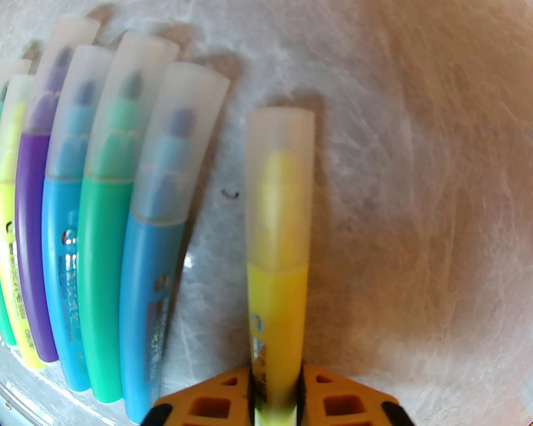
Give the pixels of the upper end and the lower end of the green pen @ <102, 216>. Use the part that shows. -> <150, 35> and <110, 403>
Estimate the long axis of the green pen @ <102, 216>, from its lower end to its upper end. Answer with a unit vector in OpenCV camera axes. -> x=0.28, y=-0.94, z=-0.19
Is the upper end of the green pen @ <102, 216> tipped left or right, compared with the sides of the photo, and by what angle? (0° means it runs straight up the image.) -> 6 degrees right
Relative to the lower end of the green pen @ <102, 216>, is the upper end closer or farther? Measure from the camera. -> Closer
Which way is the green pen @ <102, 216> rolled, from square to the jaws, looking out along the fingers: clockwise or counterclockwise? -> Clockwise
